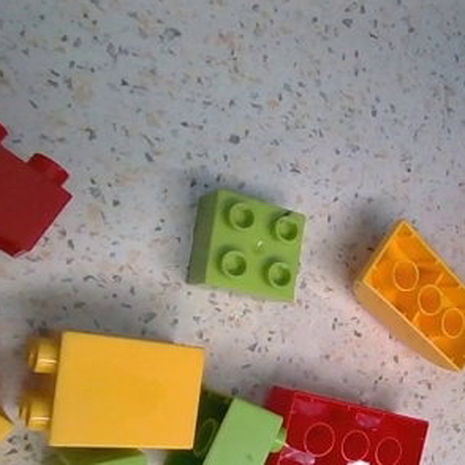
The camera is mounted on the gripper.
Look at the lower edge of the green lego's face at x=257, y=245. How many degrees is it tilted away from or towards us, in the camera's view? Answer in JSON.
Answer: {"direction": "towards", "degrees": 7}
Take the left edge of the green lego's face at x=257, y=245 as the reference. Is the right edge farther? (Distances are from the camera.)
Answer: Yes.
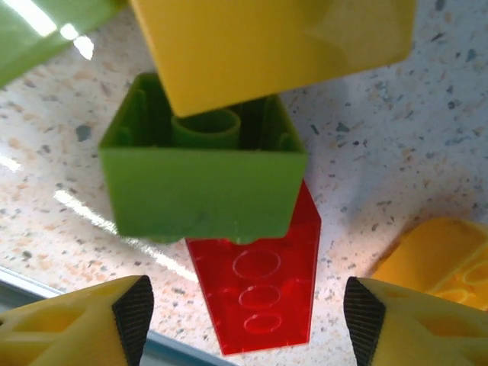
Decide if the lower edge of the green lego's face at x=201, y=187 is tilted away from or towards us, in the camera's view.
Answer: Away.
